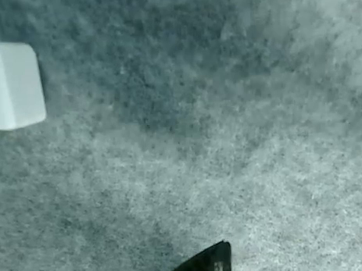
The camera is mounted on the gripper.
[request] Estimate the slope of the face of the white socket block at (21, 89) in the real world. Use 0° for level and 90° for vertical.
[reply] 72 degrees
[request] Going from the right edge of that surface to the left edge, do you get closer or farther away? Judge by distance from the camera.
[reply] closer
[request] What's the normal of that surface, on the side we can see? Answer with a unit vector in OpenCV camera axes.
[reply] x=0.86, y=0.11, z=-0.49
